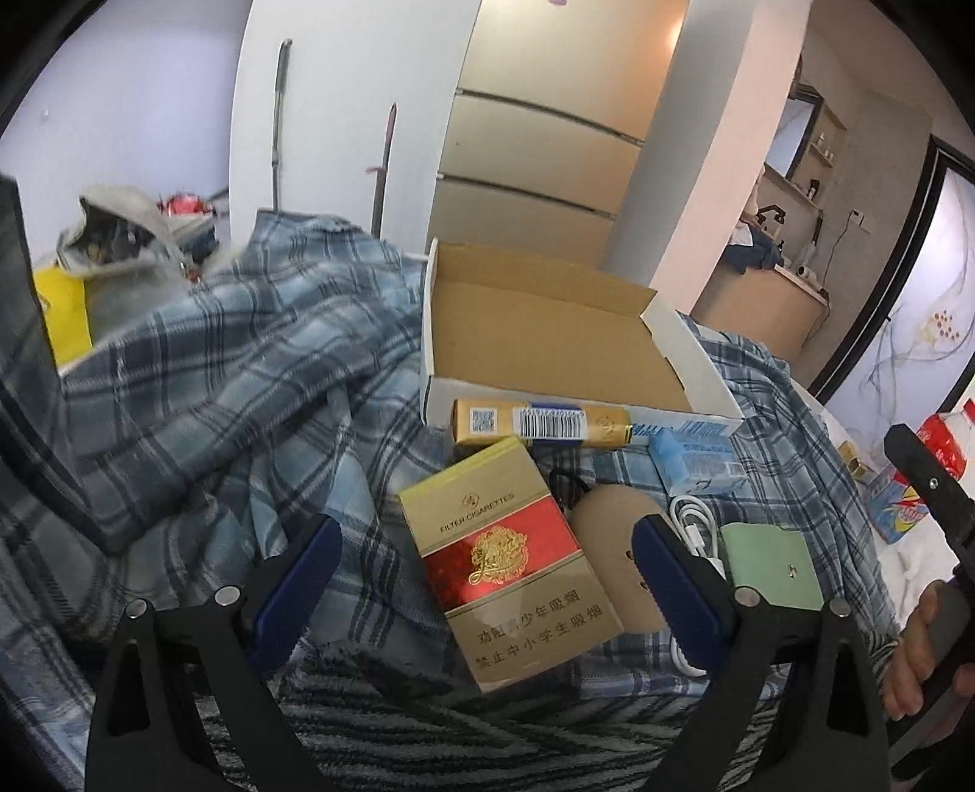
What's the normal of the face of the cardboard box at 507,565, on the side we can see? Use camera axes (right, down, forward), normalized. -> x=-0.21, y=-0.53, z=-0.82
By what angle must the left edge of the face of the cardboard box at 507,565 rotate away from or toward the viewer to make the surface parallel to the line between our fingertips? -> Turn it 13 deg toward the viewer
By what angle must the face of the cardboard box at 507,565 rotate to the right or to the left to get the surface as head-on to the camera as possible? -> Turn it 9 deg to the right
